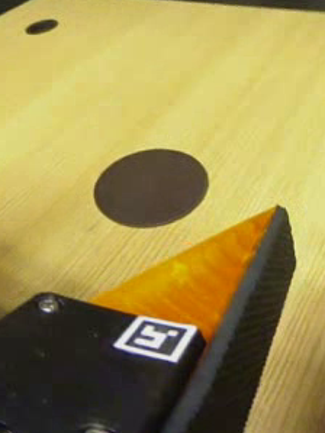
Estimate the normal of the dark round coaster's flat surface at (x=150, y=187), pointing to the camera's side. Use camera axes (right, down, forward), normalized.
[-0.29, -0.62, -0.73]
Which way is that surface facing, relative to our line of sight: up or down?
up
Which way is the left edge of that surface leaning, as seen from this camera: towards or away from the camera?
away
